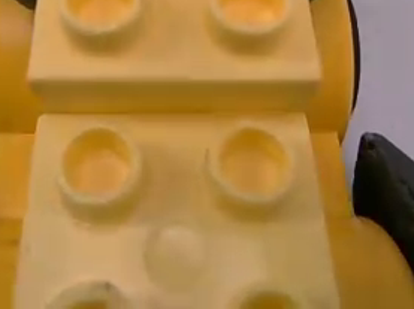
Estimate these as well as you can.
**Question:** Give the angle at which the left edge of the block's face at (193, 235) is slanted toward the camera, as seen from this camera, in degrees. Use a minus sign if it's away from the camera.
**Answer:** 2

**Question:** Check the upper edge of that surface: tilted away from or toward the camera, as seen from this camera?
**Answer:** away

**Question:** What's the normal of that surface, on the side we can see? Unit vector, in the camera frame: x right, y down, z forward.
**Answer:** (0.05, -0.28, -0.96)

